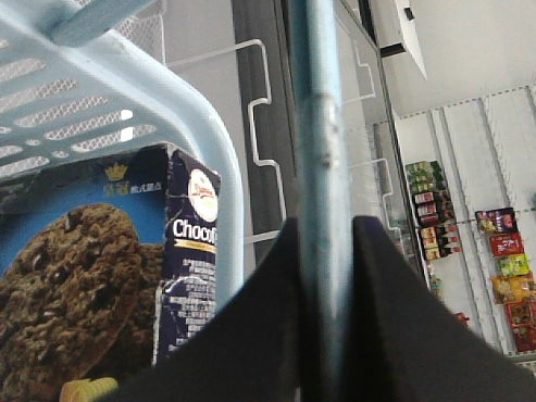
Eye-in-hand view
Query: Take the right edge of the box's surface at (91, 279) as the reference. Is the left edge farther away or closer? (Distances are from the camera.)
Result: farther away
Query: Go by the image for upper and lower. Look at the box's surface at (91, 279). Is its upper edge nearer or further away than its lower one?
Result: further away
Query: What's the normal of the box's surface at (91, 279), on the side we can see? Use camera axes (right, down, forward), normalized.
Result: x=-0.31, y=-0.27, z=-0.91
